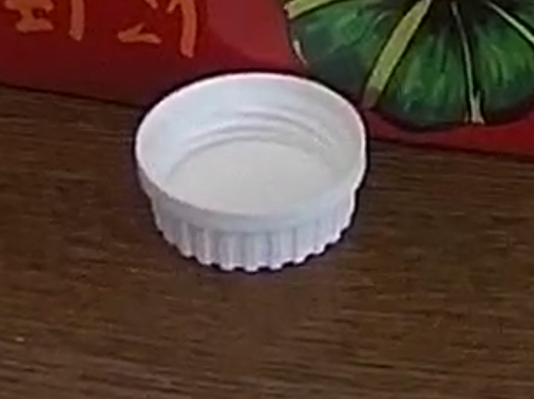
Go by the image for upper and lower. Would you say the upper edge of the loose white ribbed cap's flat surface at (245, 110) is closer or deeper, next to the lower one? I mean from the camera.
Deeper.

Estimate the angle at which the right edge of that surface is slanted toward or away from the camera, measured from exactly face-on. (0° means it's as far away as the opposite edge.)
4 deg toward.

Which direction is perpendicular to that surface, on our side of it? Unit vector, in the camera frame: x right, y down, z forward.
[-0.03, -0.70, -0.71]

